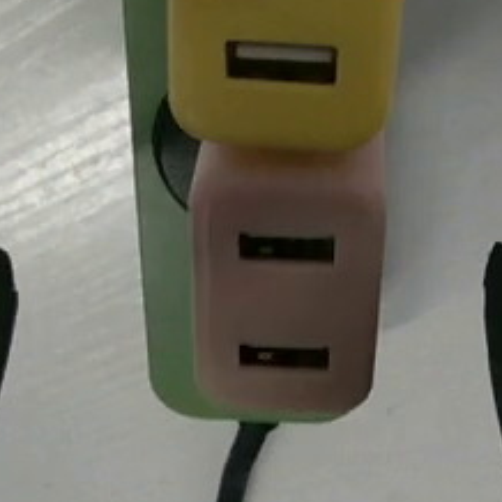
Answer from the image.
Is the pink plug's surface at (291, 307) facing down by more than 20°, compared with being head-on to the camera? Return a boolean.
True
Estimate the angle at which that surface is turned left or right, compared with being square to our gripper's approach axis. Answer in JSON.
{"direction": "left", "degrees": 4}
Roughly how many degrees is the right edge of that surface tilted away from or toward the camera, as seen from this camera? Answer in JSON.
{"direction": "toward", "degrees": 4}
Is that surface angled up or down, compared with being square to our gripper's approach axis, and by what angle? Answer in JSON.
{"direction": "up", "degrees": 22}
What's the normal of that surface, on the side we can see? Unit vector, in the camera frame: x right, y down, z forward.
(-0.09, 0.55, -0.83)
